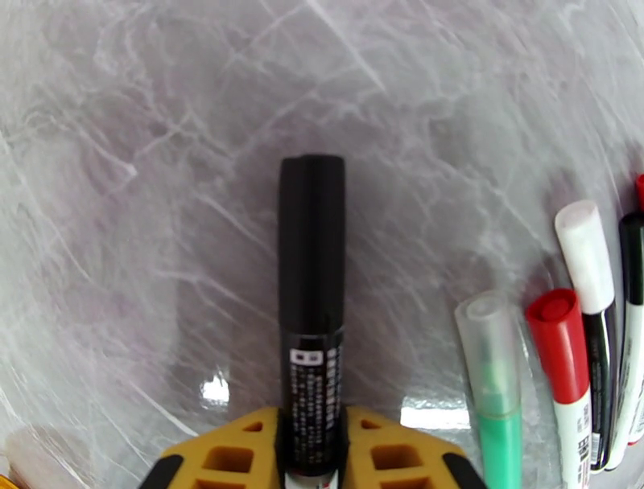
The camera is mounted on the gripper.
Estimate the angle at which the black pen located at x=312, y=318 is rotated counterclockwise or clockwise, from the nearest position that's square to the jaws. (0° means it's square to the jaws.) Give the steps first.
Ends: upper x=312, y=154; lower x=312, y=477
Axis, lower to upper (right, down, forward): (0.00, -0.99, -0.15)
Fingers: (-0.02, -0.44, 0.90)
Result: 0 degrees
